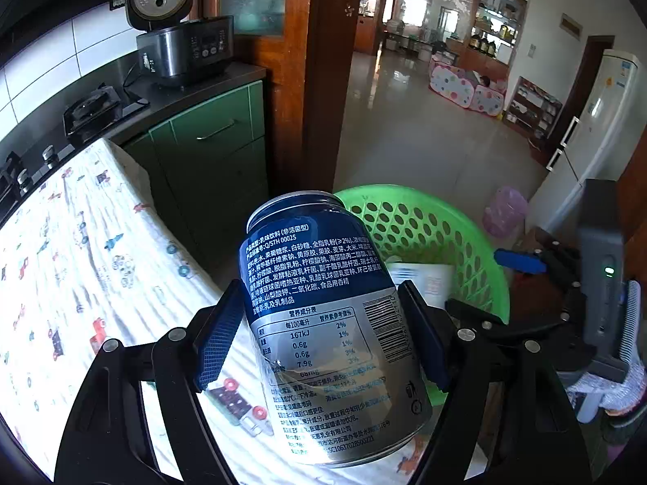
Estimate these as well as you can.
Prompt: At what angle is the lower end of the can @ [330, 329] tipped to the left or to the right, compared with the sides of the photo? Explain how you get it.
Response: Ends: lower [364, 462]; upper [299, 191]
Result: 13 degrees right.

